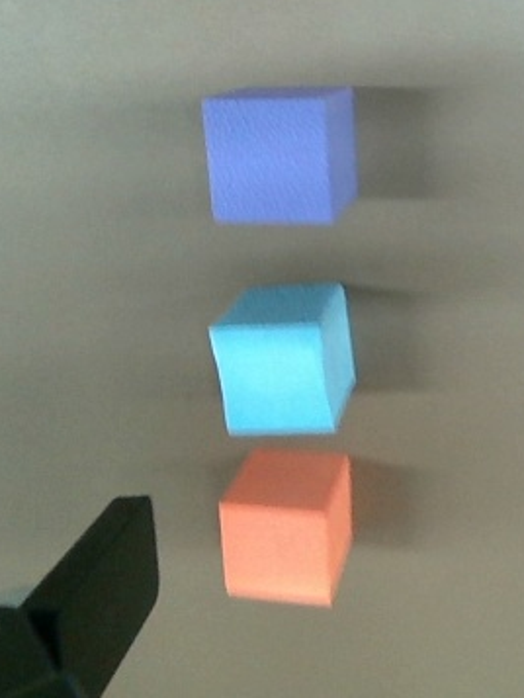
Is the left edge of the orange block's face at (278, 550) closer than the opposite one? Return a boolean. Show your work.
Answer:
Normal (right, down, forward): (-0.32, 0.39, -0.86)
Result: false
